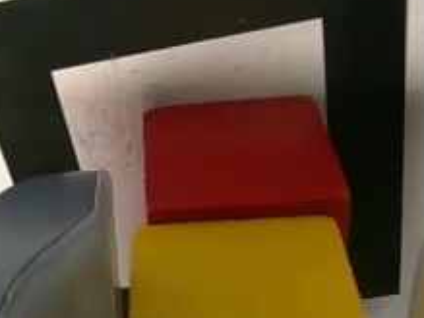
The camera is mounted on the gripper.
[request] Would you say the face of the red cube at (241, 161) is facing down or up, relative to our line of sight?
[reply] Up.
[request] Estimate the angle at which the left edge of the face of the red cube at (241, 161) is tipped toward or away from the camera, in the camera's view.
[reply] 0°.
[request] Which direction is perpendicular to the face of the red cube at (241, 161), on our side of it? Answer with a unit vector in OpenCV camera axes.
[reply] (-0.02, -0.82, -0.57)
